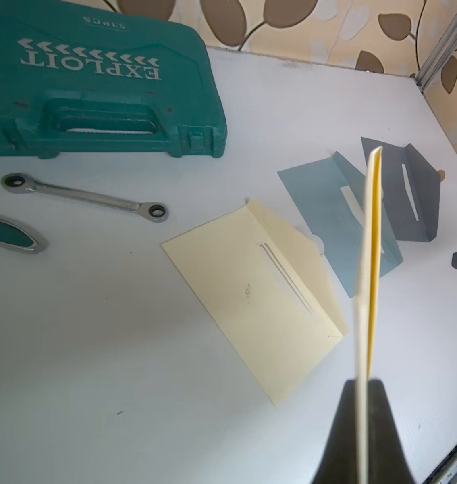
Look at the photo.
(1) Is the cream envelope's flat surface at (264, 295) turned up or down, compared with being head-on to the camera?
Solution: Up
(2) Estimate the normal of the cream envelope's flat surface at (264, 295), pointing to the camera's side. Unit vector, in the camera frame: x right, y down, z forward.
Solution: x=0.04, y=-0.42, z=-0.91
